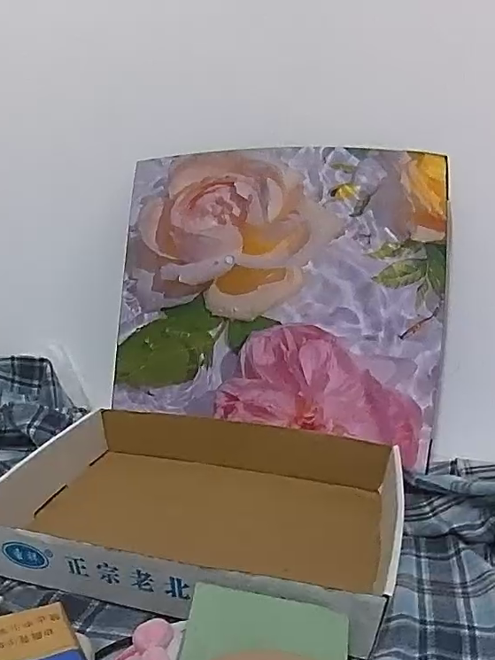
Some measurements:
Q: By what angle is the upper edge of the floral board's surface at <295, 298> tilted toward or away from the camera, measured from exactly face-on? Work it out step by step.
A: Normal (right, down, forward): x=-0.34, y=-0.18, z=-0.92
Result: Away by 14 deg.
